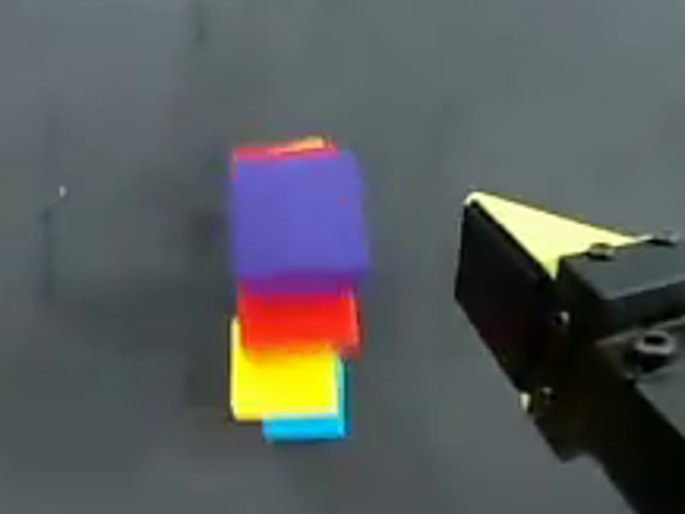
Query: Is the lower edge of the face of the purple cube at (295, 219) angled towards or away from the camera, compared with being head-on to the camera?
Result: Towards
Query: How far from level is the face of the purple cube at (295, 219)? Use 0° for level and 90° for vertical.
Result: 12°
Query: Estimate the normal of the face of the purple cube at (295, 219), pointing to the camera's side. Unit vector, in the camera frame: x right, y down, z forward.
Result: x=-0.03, y=-0.44, z=-0.90
